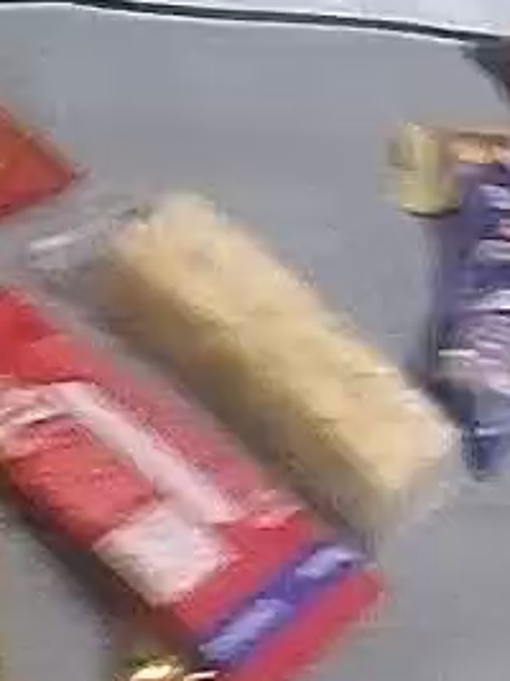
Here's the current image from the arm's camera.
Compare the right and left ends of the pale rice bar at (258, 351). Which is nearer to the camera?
right
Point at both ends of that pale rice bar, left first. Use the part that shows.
(75, 203) and (434, 506)
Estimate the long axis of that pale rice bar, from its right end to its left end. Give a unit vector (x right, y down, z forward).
x=-0.77, y=-0.60, z=0.21
